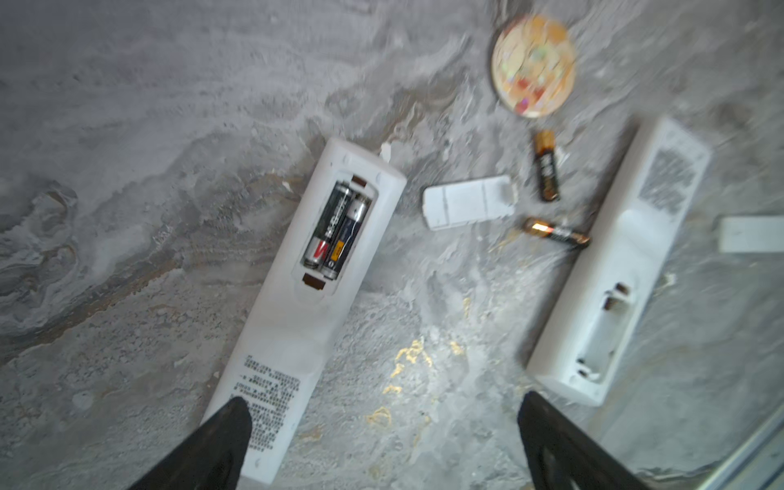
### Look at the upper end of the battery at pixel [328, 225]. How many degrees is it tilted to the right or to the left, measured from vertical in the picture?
to the right by 24°

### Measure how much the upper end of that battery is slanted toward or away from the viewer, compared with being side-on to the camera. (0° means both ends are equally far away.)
away from the viewer by 1°

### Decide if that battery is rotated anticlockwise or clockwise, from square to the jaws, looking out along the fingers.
clockwise

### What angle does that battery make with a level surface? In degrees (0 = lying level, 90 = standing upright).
0°

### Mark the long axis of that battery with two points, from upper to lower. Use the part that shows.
[347, 183] and [309, 267]

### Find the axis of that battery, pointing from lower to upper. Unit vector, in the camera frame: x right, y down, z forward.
x=0.43, y=-0.90, z=0.06

